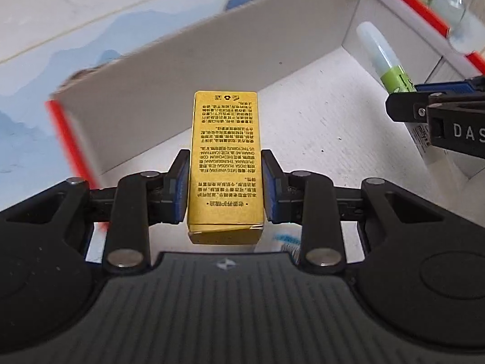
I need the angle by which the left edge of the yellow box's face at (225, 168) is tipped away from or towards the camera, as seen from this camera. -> 0 degrees
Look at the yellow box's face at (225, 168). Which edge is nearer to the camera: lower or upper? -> lower
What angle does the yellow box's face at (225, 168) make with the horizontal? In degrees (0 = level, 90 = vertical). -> 2 degrees
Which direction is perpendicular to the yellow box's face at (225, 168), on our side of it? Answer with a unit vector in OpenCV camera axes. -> x=0.05, y=-0.33, z=-0.94
